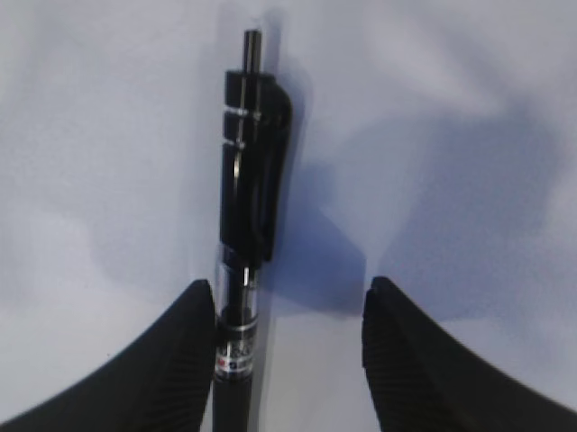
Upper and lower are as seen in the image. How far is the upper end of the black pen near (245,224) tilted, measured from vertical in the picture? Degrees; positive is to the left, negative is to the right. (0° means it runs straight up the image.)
-5
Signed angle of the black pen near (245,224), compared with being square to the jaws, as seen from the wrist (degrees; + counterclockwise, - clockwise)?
-6
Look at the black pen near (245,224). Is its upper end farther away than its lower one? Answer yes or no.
No
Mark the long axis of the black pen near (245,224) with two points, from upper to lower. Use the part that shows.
(262,30) and (226,431)
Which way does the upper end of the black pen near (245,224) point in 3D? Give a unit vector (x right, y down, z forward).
(0.11, -0.92, -0.37)
